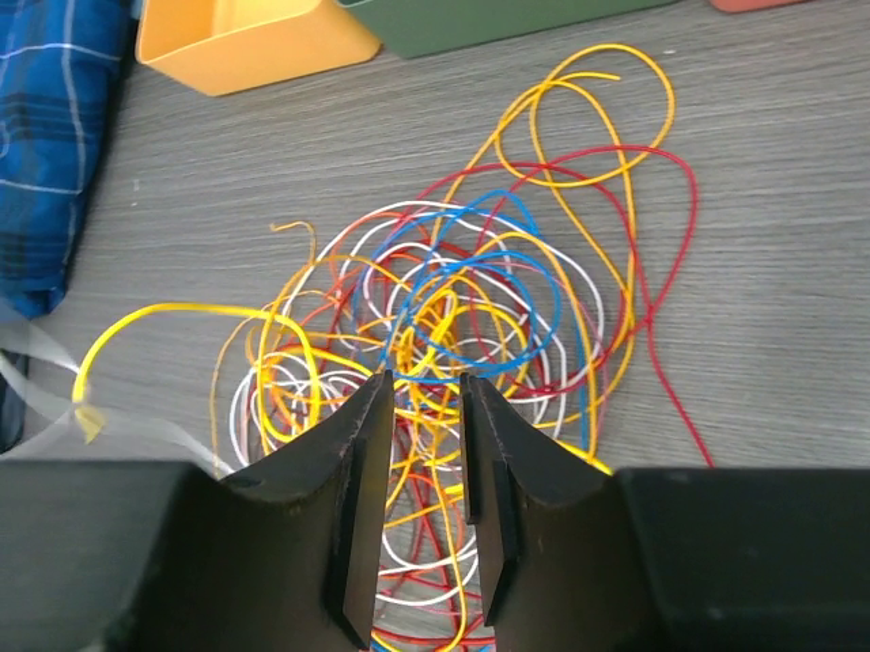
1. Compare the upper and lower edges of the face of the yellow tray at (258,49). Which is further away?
the lower edge
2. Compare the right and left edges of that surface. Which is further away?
the left edge
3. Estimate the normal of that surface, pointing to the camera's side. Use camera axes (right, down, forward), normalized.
x=-0.08, y=1.00, z=-0.02
